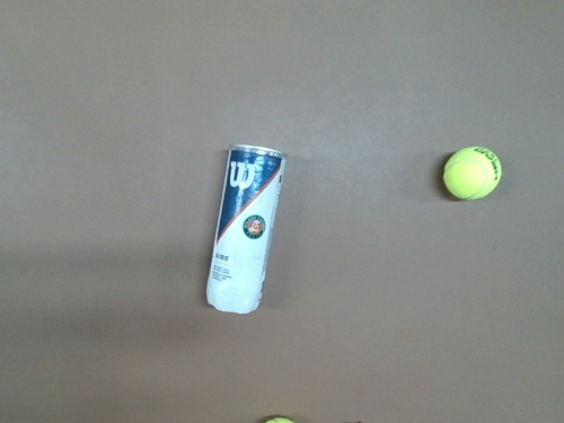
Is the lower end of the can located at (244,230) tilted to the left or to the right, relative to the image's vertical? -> left
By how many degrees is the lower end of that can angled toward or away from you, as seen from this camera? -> away by 6 degrees
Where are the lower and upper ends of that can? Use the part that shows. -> (229,311) and (259,146)
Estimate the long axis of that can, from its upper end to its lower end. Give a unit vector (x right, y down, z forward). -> (-0.19, 0.98, 0.04)
